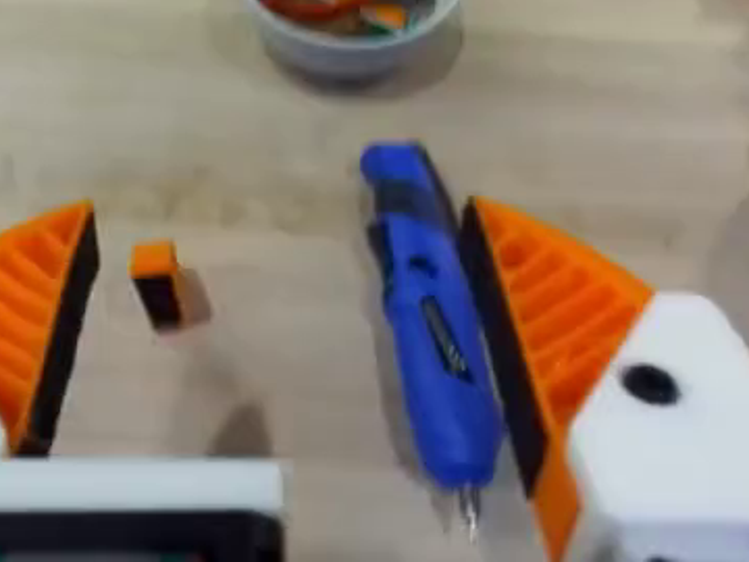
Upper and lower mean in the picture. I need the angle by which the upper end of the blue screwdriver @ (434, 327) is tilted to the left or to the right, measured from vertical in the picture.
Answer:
left by 12°
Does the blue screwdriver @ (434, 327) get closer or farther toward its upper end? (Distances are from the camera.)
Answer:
farther
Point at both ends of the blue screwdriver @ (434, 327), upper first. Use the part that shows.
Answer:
(395, 140) and (478, 537)
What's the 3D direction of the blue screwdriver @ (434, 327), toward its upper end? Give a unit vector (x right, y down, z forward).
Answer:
x=-0.15, y=-0.91, z=0.39
